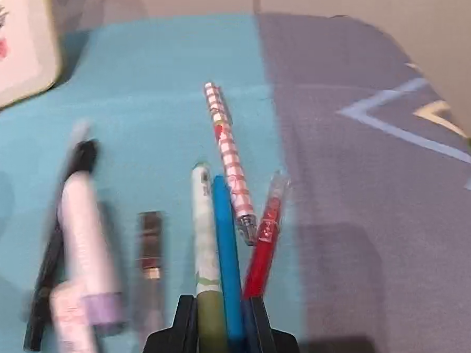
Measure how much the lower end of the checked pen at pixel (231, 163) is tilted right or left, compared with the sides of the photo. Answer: Right by 15 degrees.
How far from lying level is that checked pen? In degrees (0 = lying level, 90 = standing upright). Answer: 5 degrees.
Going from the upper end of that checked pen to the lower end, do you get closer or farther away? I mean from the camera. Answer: Closer.
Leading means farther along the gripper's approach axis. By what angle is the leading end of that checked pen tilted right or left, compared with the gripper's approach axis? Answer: Left by 10 degrees.
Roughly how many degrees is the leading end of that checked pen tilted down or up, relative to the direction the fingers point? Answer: Up by 36 degrees.
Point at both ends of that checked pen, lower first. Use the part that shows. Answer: (252, 245) and (209, 81)
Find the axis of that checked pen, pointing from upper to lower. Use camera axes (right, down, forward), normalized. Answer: [0.17, 0.67, -0.72]
